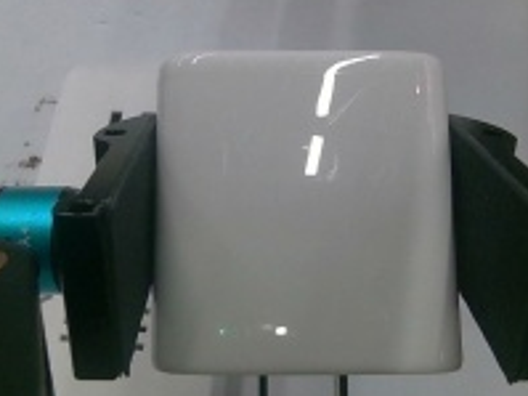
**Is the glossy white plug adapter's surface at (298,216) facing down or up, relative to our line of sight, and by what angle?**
up by 4°

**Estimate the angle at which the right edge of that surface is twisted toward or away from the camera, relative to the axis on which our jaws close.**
toward by 1°

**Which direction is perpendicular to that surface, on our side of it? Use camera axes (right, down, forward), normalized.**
(0.02, -0.09, -1.00)

